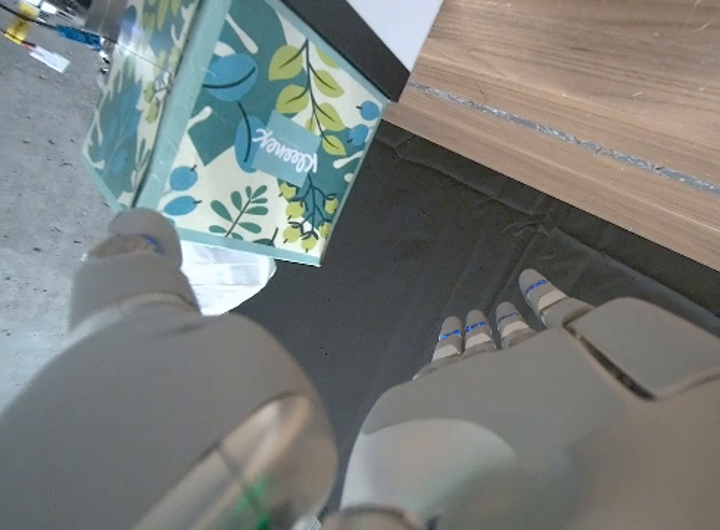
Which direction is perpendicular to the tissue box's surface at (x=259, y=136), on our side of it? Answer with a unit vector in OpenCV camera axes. x=0.59, y=0.44, z=-0.67
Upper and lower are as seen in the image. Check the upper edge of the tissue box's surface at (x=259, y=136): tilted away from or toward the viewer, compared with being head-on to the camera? toward
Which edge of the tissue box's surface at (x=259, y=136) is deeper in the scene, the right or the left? right
